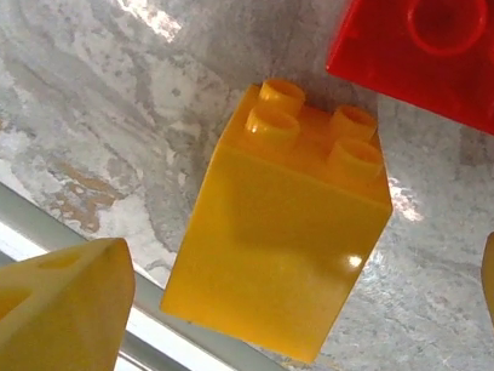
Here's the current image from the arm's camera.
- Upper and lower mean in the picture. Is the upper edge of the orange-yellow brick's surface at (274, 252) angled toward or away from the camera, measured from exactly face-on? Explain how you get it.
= Normal (right, down, forward): (-0.18, 0.50, -0.85)
Result: toward the camera
